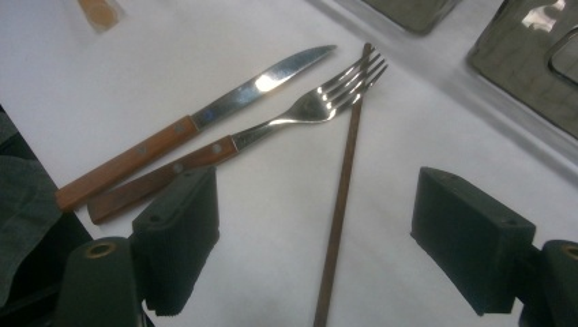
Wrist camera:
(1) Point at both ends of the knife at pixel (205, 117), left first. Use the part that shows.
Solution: (57, 204) and (333, 42)
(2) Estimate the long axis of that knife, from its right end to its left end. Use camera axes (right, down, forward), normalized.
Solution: [-0.84, 0.53, -0.13]
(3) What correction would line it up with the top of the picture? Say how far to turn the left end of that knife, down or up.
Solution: turn it 30° up
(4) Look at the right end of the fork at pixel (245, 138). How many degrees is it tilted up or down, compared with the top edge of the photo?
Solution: 25° up
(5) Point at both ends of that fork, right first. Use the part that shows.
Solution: (390, 71) and (87, 212)
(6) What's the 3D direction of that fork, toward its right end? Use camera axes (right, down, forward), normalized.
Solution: [0.90, -0.43, 0.10]
